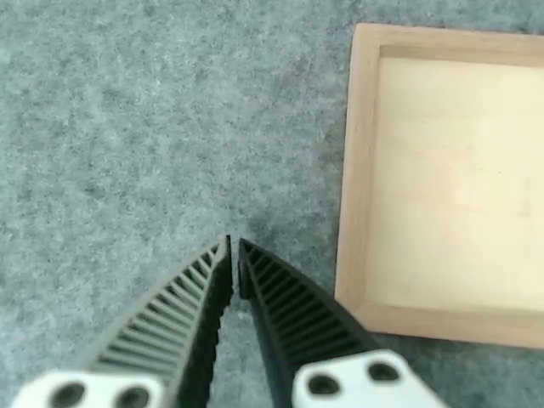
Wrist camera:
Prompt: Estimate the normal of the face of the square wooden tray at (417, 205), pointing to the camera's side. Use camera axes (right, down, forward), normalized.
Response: (-0.08, -0.18, -0.98)

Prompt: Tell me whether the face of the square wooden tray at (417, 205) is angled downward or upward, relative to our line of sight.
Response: up

